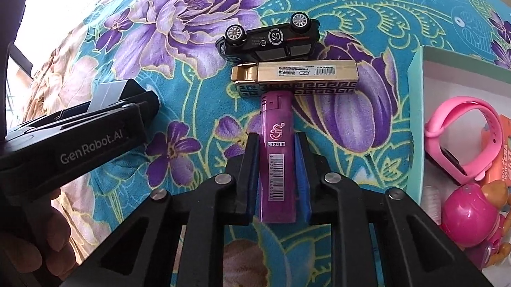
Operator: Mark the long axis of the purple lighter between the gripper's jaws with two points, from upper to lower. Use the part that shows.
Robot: column 275, row 90 and column 279, row 223
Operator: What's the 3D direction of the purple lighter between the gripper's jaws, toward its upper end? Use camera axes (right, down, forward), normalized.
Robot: x=0.01, y=-0.97, z=0.25
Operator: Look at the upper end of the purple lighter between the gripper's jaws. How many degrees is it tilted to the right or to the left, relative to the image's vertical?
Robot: To the left by 2 deg.
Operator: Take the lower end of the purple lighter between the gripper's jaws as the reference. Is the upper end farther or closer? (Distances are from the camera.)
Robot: Farther.
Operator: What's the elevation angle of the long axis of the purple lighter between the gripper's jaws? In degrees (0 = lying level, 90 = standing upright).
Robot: 1 deg.
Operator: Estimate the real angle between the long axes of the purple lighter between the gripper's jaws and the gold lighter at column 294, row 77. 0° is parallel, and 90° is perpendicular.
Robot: 87 deg.
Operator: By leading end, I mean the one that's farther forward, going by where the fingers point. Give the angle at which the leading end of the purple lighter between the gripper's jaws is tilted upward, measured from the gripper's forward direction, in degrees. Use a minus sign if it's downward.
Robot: 45
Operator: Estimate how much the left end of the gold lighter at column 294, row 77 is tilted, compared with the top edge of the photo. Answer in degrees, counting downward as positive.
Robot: 1
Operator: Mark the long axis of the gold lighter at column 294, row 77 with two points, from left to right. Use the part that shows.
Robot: column 231, row 78 and column 358, row 77
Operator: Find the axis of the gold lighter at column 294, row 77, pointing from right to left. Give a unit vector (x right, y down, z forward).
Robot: x=-0.99, y=-0.02, z=0.16
